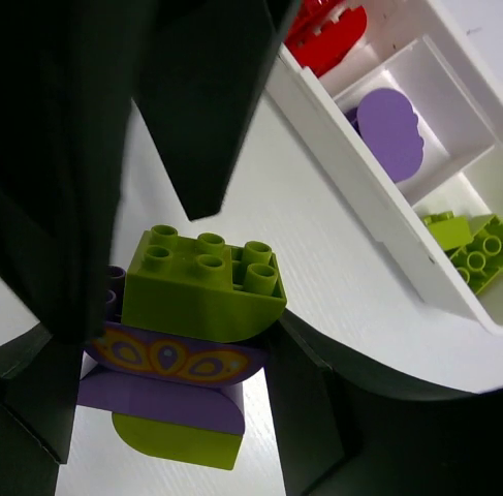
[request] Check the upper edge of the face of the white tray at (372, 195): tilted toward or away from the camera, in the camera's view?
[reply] toward
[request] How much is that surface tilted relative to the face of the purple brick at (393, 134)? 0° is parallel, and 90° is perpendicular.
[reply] 83°
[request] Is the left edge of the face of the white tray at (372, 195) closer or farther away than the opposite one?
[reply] farther away
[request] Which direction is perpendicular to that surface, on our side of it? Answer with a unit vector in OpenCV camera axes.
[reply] x=-0.80, y=0.59, z=-0.10
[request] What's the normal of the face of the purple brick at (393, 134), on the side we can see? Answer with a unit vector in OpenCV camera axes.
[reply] x=0.21, y=-0.08, z=-0.97
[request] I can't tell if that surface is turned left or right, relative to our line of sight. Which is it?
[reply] right
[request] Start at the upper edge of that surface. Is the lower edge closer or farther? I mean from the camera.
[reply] closer
